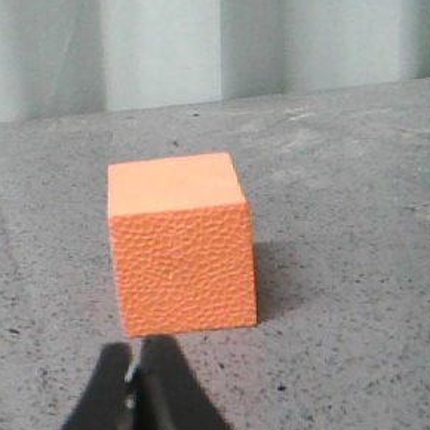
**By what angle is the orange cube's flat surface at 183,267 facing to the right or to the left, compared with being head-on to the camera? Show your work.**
Normal (right, down, forward): x=0.12, y=0.43, z=-0.90
Result: 5° right.

